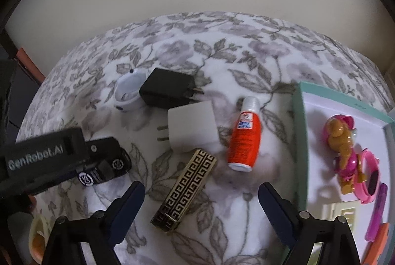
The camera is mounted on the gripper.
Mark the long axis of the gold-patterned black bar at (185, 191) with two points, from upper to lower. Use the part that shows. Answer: (208, 153) and (160, 229)
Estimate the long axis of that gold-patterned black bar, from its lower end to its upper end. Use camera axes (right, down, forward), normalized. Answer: (0.52, -0.80, 0.30)
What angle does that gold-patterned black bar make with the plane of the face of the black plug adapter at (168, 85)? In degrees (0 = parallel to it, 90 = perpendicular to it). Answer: 0°
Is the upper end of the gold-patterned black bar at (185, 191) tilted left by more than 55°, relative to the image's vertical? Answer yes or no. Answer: no
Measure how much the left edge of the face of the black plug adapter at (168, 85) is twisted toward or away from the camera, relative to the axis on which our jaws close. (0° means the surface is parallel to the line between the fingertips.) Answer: away from the camera by 2°
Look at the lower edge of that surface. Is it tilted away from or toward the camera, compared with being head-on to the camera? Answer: toward the camera
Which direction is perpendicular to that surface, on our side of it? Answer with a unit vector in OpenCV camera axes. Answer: (-0.05, -0.37, -0.93)
